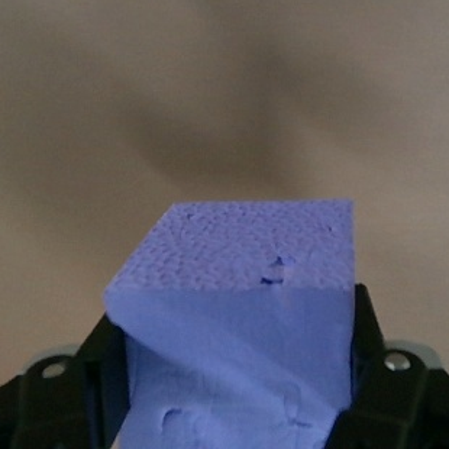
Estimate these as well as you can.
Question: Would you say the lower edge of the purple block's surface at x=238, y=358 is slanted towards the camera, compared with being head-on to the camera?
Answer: No

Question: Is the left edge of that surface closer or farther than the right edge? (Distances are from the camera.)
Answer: Farther

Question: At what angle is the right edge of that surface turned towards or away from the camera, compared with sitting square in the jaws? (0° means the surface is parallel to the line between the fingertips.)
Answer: Towards by 7°

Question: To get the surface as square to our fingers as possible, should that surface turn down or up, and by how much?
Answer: Turn it up by 1°

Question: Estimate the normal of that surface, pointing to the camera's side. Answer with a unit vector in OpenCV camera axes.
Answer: [-0.20, 0.33, -0.92]

